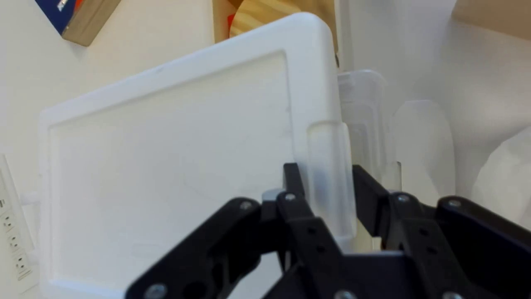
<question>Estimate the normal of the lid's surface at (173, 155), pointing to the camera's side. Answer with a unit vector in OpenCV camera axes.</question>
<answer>(-0.48, 0.03, -0.88)</answer>
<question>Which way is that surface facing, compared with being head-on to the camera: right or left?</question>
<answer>Left.</answer>
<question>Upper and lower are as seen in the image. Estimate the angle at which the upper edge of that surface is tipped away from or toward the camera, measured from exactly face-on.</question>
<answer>Toward by 4°.</answer>
